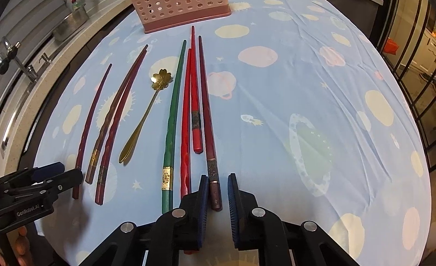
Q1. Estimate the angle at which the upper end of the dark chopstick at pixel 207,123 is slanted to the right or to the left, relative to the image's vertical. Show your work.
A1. Ends: upper 199,36; lower 217,211
Result: Left by 6 degrees.

